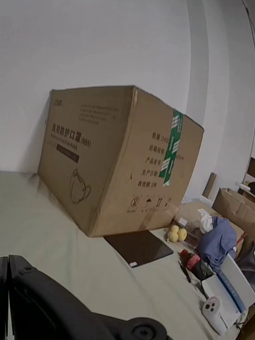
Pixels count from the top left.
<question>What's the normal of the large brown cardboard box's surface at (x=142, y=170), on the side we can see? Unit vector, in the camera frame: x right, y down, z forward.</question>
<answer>[0.65, 0.35, -0.68]</answer>
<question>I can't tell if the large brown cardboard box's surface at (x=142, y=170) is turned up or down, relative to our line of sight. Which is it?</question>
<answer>down</answer>
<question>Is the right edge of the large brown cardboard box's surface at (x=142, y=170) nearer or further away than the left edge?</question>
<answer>further away</answer>
